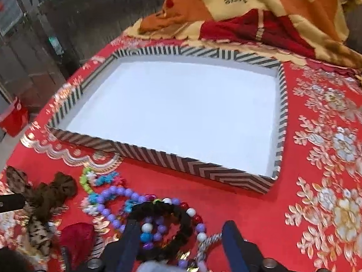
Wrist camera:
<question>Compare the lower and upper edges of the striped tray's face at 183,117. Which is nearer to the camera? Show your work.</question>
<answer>Normal (right, down, forward): x=-0.14, y=-0.63, z=-0.77
Result: Lower</answer>
